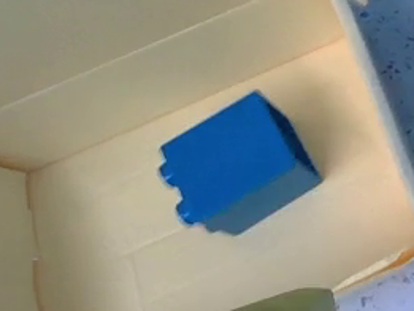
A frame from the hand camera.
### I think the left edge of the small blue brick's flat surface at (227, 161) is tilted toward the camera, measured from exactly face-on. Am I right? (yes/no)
no

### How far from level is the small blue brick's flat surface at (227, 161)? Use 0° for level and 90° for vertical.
4 degrees

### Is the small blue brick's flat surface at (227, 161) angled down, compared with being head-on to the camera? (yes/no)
no

